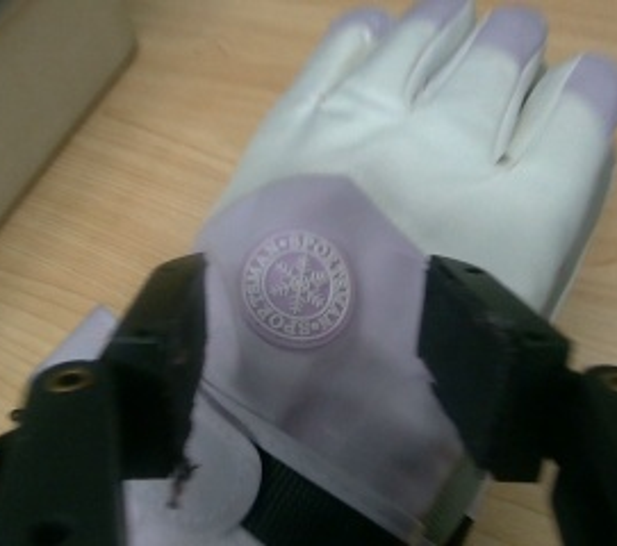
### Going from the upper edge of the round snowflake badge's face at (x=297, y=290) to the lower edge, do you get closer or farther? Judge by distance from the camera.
closer

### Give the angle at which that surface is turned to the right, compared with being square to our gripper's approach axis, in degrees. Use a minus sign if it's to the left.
-8

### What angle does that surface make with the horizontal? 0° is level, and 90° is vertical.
15 deg

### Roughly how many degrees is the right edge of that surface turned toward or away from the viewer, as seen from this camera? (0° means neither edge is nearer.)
3 deg toward

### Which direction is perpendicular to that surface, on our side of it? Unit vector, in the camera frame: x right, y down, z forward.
x=-0.02, y=-0.23, z=-0.97

